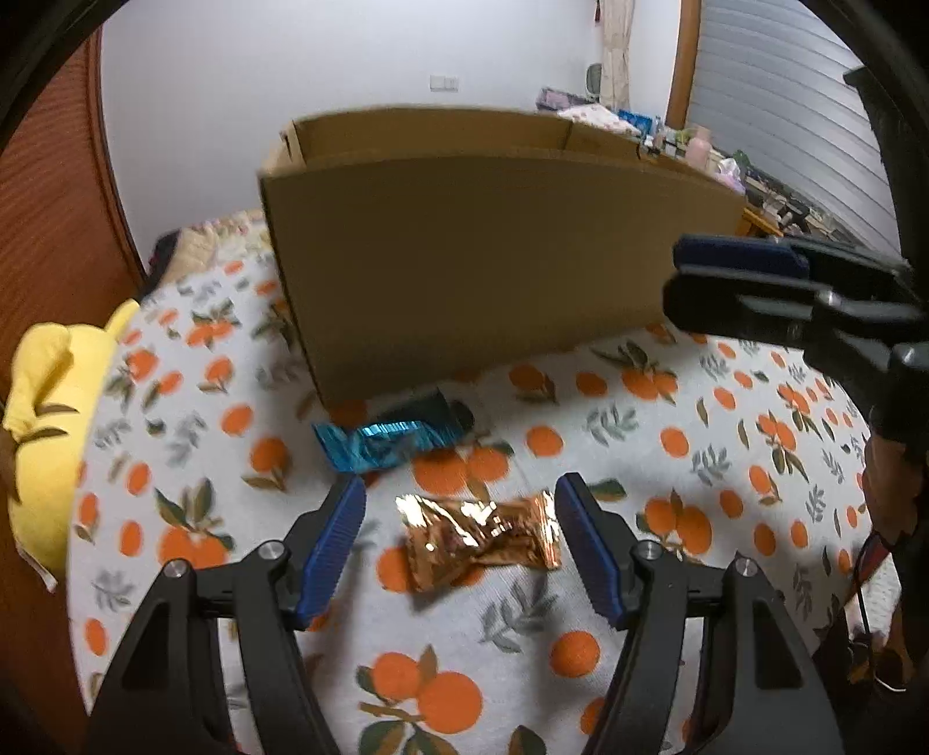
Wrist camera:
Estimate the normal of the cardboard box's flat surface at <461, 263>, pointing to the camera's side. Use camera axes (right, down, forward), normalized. [0.38, 0.73, -0.57]
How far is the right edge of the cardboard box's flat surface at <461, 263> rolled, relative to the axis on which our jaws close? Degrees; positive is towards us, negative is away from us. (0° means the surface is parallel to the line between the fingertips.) -22
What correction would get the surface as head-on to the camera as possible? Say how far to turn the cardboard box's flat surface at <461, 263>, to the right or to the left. Turn it 26 deg left
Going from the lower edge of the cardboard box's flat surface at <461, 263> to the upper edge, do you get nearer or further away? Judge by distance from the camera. Nearer
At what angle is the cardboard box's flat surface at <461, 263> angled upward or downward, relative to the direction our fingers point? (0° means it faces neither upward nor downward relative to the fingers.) 37 deg down
